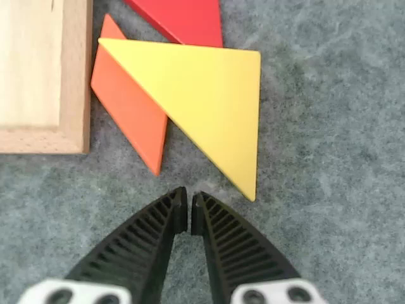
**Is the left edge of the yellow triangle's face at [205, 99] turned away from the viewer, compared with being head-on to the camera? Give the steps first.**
Normal (right, down, forward): x=0.16, y=-0.01, z=-0.99
Result: no

